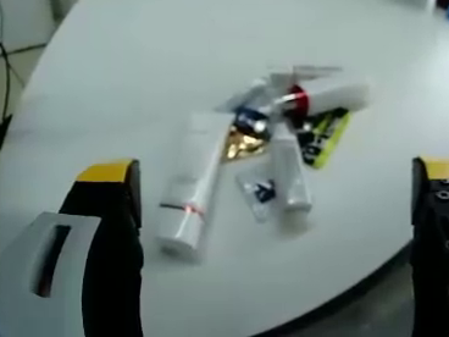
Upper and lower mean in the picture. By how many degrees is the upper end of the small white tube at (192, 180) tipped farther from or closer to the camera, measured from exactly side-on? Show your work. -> Ends: upper (214, 107); lower (173, 252)
Axis, lower to upper (right, down, forward): [0.14, -0.75, 0.64]
Result: farther by 39 degrees
